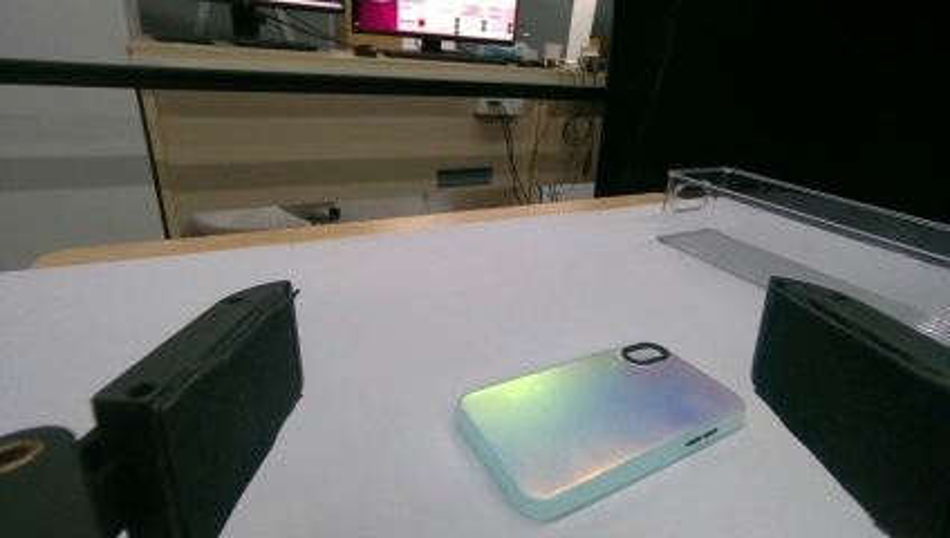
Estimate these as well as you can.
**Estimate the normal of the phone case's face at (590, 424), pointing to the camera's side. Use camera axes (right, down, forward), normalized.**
(0.06, -0.90, -0.43)

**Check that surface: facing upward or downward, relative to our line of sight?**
upward

